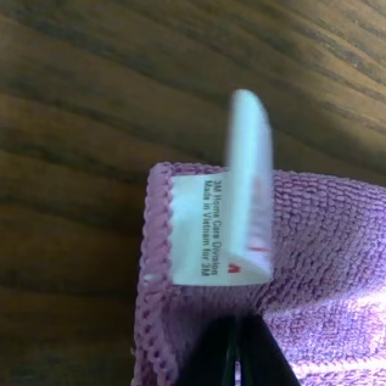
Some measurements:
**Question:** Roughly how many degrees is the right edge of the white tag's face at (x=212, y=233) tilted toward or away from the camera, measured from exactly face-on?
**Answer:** away from the camera by 6 deg

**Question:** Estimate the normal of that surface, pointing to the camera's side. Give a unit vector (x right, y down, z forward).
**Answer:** (0.06, -0.08, -0.99)

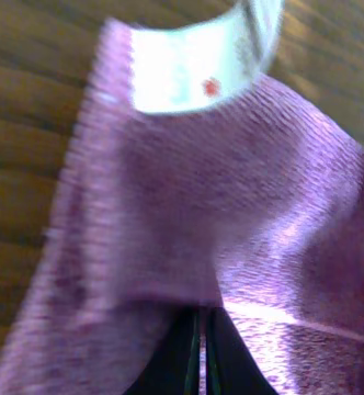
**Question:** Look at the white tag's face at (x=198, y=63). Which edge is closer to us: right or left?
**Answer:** the left edge

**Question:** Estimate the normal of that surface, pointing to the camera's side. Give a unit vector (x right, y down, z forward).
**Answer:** (0.43, 0.16, -0.89)

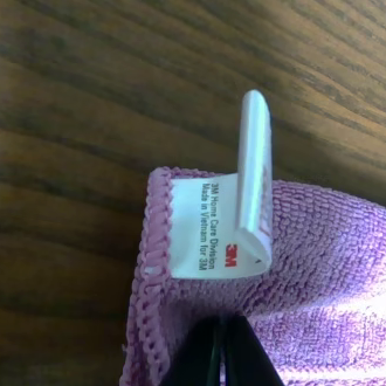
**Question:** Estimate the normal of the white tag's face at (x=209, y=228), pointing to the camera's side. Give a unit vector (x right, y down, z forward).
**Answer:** (-0.03, -0.19, -0.98)

